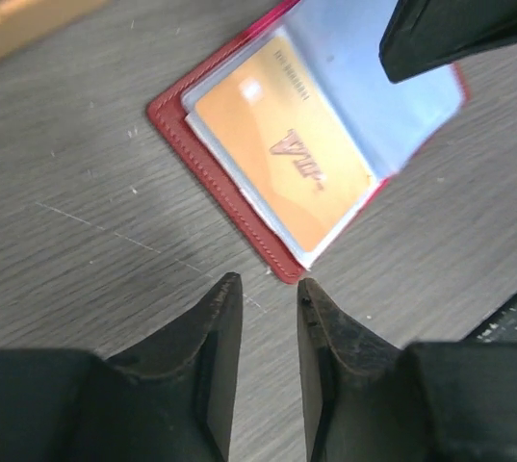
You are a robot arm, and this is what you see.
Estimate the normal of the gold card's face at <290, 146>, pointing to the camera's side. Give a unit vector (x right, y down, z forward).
x=0.43, y=0.09, z=-0.90
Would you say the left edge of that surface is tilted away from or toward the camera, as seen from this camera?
Toward
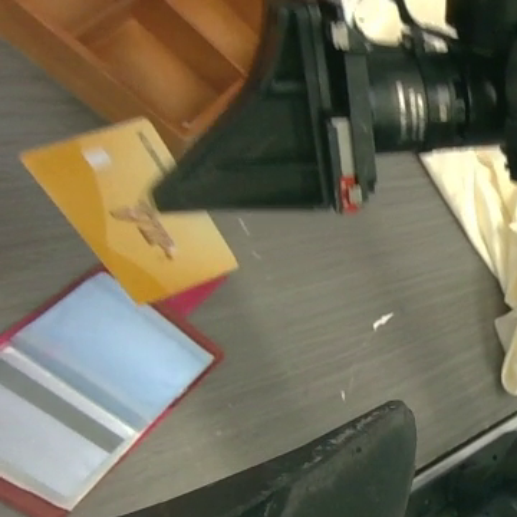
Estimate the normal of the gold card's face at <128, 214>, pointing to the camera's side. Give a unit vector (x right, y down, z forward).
x=0.17, y=0.35, z=-0.92
